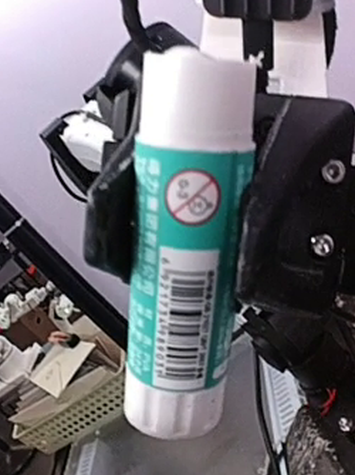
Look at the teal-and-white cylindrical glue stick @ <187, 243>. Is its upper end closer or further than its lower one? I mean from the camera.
closer
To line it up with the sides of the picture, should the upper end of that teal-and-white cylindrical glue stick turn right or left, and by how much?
turn it 4° left
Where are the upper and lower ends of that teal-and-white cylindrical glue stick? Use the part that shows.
<198, 48> and <170, 439>
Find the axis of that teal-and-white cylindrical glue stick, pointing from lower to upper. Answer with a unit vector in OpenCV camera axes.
x=0.06, y=-0.94, z=-0.35
